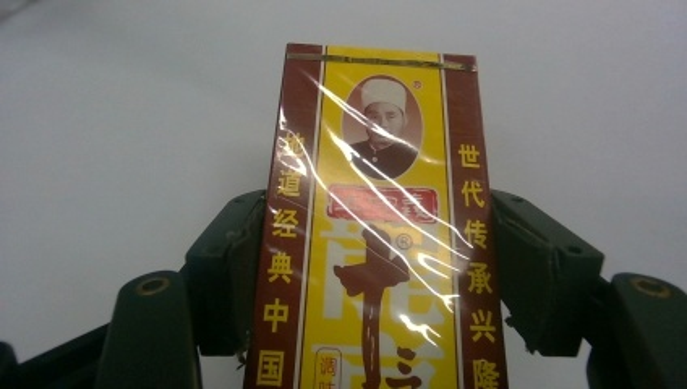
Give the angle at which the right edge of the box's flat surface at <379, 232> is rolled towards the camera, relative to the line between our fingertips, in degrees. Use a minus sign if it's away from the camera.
-1
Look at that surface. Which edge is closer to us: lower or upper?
The lower edge
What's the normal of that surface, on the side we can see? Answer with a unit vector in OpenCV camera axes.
[0.02, -0.34, -0.94]
